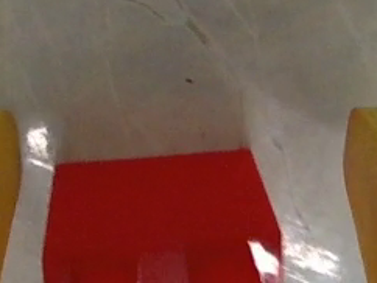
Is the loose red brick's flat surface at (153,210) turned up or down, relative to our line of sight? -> Up
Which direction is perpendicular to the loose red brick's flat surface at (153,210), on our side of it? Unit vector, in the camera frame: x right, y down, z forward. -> x=0.00, y=-0.82, z=-0.57
